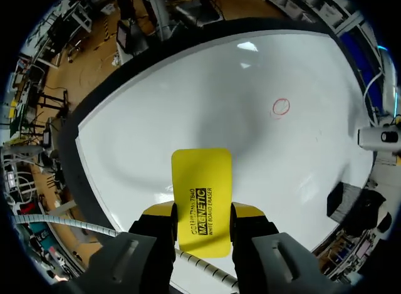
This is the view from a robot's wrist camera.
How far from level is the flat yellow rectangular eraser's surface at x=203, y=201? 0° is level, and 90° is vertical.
8 degrees
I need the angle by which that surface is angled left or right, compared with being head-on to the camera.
left by 3 degrees
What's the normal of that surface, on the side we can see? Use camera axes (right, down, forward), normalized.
(-0.08, -0.09, -0.99)
